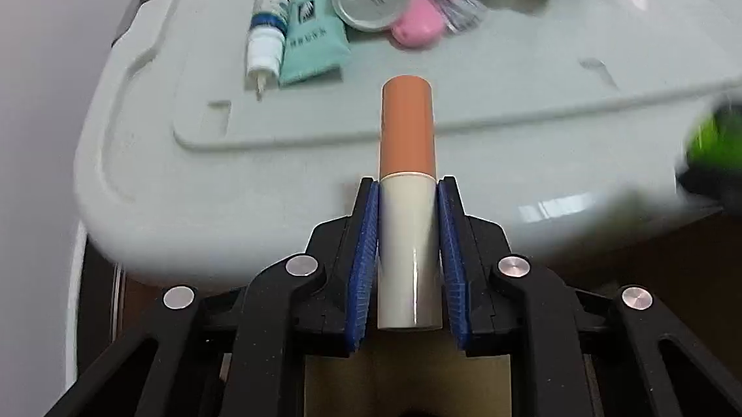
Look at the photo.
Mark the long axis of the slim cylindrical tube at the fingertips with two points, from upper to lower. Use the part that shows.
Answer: <405, 76> and <410, 330>
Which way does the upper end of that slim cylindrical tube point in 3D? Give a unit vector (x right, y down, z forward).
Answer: (0.02, -0.95, 0.32)
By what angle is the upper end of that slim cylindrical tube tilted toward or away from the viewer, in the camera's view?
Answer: away from the viewer by 22°
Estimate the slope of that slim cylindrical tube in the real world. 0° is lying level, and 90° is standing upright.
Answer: 1°
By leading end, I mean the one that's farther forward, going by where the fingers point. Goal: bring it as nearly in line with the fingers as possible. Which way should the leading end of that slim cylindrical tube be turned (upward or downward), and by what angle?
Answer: turn it downward by 40°
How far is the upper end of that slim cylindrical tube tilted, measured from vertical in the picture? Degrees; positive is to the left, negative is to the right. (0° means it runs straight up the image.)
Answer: 1
